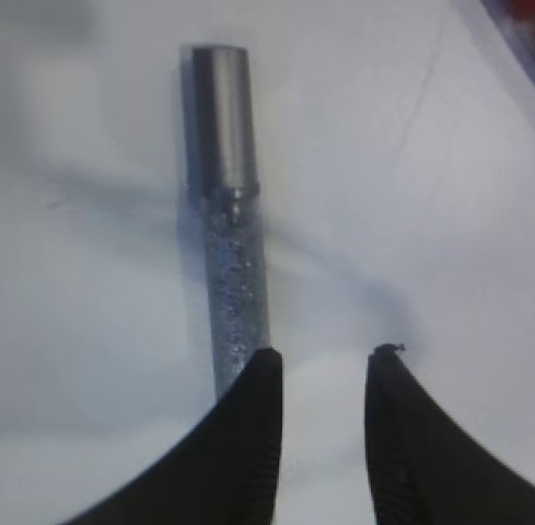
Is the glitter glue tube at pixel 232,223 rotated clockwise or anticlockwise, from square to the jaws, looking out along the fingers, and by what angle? 1 deg anticlockwise
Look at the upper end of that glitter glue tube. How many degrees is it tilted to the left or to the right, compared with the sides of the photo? 4 deg left
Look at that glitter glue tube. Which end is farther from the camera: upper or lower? lower
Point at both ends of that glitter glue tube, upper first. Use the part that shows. 219,46 and 243,395
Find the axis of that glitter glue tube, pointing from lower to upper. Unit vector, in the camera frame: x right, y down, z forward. [-0.05, -0.94, -0.34]
